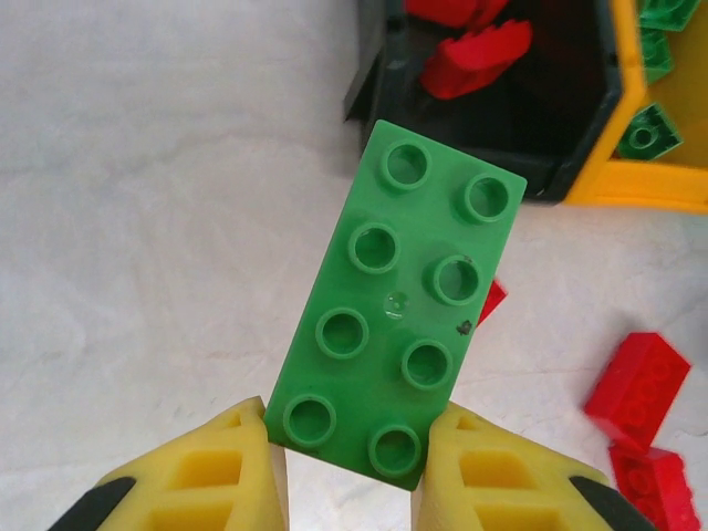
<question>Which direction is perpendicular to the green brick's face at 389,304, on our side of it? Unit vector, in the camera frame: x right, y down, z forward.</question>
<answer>(0.06, -0.05, -1.00)</answer>
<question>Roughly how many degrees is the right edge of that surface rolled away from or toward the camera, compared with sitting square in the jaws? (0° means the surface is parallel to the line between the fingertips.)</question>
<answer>3° away from the camera</answer>
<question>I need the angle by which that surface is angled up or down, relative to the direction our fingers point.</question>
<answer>28° up</answer>
